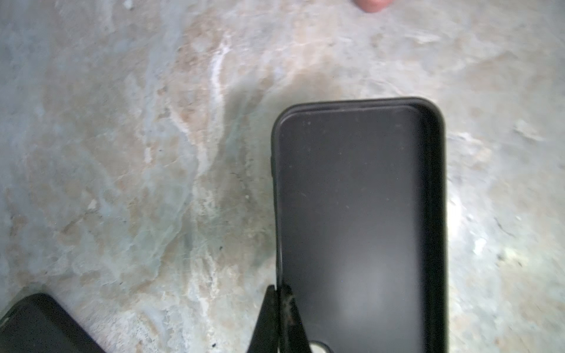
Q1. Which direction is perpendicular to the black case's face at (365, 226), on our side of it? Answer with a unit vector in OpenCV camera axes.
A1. (0.02, 0.06, -1.00)

